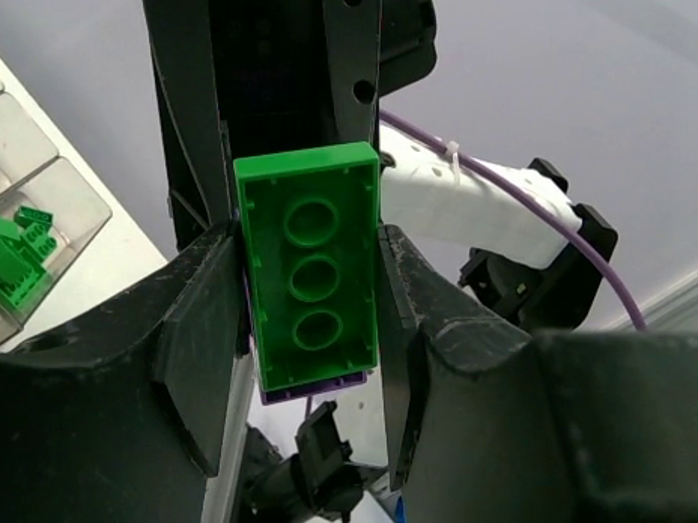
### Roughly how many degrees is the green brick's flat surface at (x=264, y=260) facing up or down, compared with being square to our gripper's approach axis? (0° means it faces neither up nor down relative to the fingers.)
up by 25°

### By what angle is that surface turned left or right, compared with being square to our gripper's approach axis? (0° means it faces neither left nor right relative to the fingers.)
right by 14°

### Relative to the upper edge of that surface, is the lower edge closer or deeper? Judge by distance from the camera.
deeper

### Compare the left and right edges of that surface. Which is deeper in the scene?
the right edge

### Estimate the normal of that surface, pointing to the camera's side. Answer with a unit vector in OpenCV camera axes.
x=0.24, y=0.56, z=-0.79

